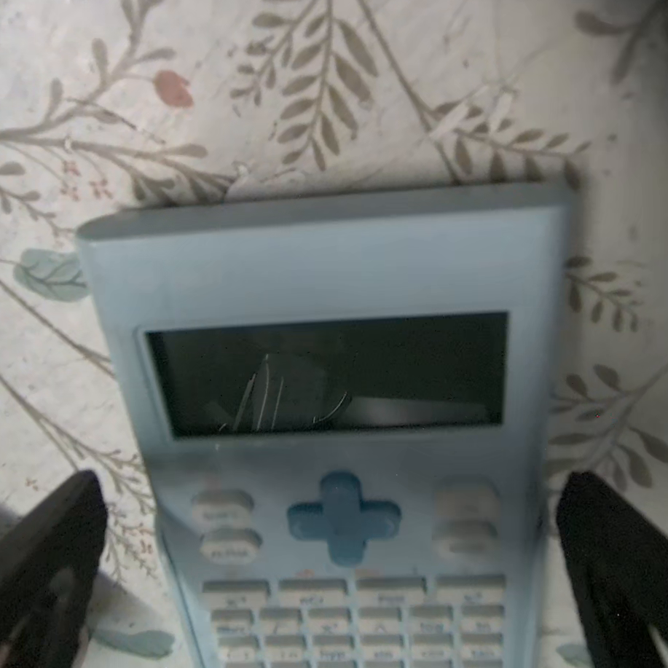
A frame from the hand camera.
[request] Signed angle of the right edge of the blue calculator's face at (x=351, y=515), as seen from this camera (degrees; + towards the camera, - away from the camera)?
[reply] 1
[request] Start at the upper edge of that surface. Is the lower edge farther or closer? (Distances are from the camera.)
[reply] Farther.
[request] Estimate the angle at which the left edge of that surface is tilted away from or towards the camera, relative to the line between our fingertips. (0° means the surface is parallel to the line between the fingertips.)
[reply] Away by 2°.
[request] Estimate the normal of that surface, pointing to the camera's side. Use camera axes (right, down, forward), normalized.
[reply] (-0.04, 0.56, -0.82)
